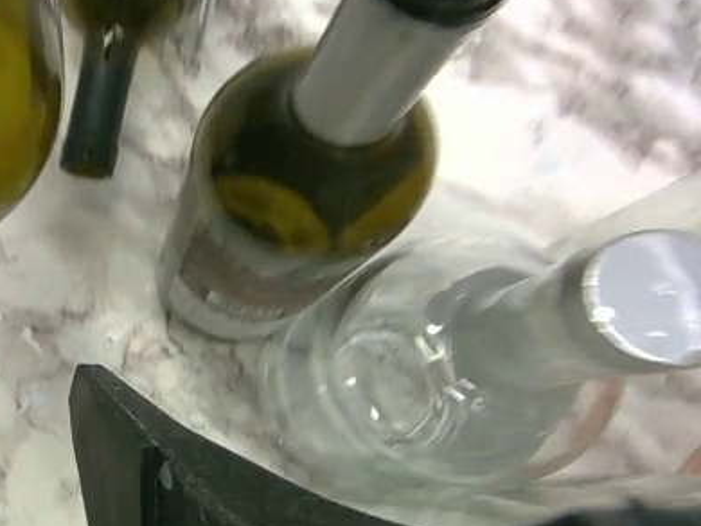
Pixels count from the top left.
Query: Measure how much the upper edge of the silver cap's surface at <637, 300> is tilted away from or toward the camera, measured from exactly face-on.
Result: 12 degrees away
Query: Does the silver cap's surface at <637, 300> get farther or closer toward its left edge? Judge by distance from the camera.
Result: Closer
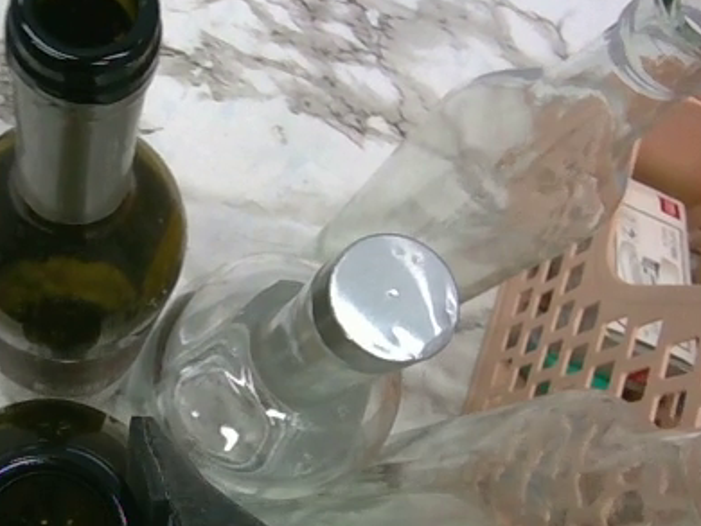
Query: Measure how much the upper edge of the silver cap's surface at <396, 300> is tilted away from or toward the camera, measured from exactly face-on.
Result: 14 degrees away
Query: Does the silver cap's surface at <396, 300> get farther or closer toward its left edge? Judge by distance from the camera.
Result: Closer
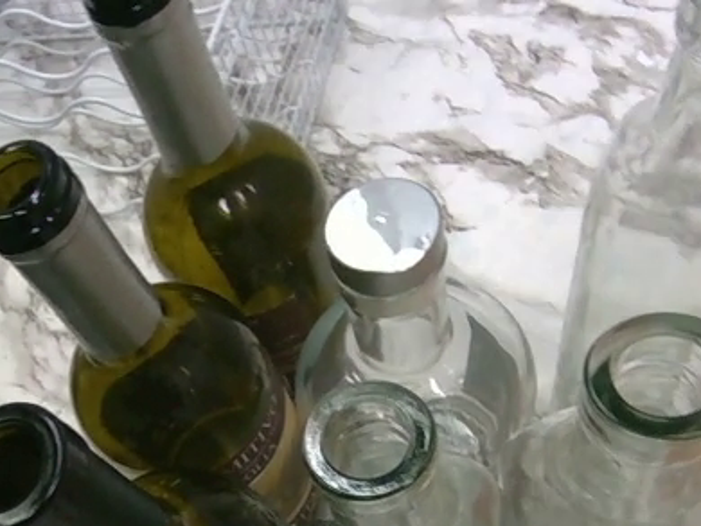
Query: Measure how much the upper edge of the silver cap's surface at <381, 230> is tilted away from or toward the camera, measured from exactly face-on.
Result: 34 degrees away
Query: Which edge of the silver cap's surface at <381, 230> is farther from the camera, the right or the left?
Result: Left
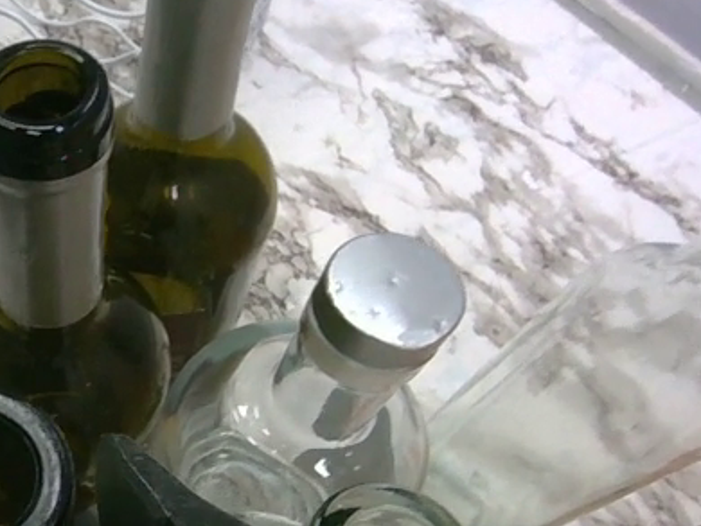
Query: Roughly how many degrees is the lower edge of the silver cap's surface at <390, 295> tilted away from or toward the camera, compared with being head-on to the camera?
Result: 31 degrees toward
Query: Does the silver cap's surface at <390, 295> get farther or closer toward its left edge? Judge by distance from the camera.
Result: Closer
